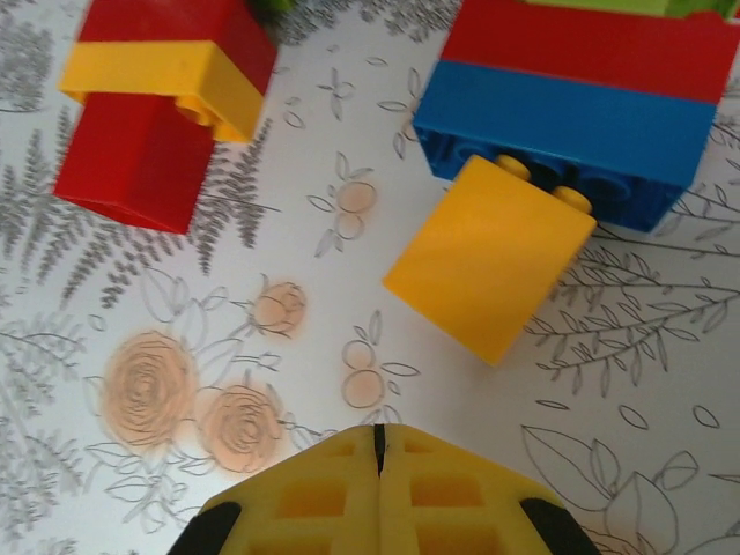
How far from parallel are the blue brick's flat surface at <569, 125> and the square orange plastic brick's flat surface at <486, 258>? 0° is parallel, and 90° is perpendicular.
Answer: 1°
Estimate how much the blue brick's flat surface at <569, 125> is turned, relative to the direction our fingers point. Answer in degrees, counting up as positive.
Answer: 38
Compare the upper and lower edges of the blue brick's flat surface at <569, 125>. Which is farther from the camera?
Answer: the upper edge
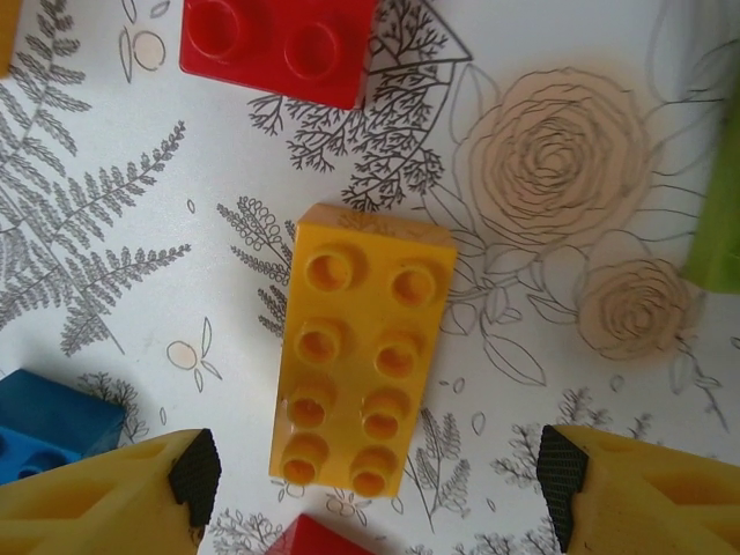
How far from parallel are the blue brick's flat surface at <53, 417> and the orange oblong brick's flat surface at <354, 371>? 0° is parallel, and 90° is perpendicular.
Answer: 89°
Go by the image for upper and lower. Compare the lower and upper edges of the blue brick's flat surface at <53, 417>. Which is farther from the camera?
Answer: the upper edge
